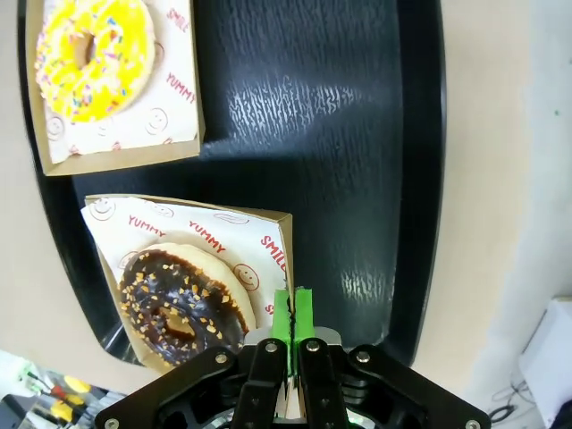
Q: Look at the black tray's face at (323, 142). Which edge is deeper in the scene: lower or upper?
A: Lower
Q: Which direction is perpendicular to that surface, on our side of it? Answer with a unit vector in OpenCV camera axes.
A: x=-0.10, y=0.38, z=-0.92
